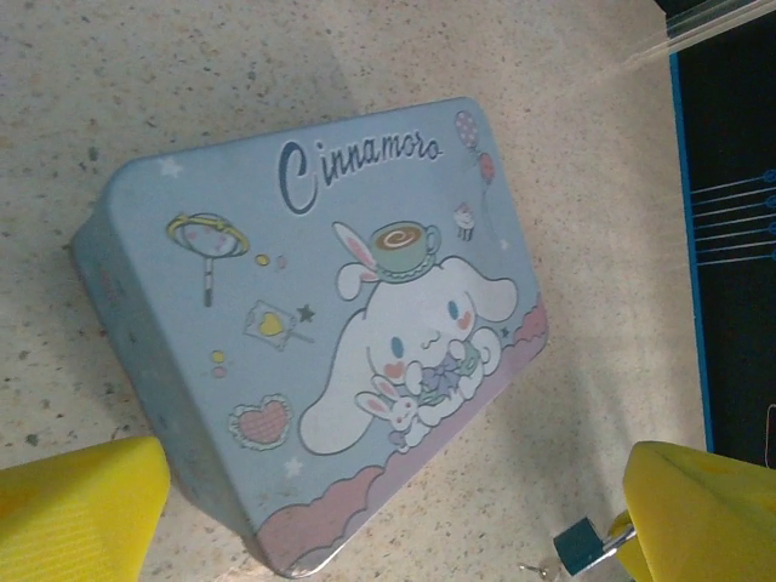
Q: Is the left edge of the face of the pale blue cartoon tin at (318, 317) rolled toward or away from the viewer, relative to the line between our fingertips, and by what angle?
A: Toward by 42 degrees.
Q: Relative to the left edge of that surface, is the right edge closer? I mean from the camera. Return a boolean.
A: False
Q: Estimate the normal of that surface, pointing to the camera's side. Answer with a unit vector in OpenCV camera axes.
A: x=0.66, y=-0.10, z=-0.75
